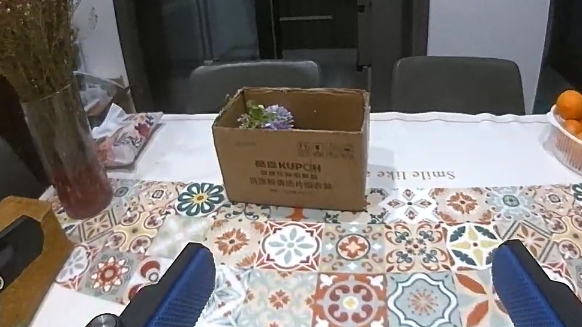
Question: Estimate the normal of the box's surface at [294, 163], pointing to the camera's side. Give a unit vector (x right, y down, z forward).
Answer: x=-0.23, y=0.58, z=-0.78

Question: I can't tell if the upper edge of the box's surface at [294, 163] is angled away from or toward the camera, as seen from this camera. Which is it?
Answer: toward the camera

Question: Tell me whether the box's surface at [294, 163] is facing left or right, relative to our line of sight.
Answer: left

